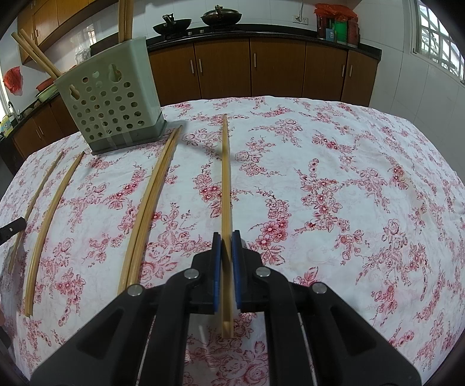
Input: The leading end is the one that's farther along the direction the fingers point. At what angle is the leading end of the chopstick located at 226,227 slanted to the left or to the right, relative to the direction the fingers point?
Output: 0 deg
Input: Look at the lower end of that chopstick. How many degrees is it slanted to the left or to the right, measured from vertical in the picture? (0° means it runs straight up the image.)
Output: 0 deg
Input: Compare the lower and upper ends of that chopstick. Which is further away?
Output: upper
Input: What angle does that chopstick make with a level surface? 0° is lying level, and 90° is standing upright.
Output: 0 deg
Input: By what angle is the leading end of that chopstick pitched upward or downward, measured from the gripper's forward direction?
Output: up by 35 deg
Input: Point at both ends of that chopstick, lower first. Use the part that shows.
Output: 227,338 and 225,114
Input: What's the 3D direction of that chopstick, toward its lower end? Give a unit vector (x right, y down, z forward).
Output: [0.03, 0.76, -0.65]
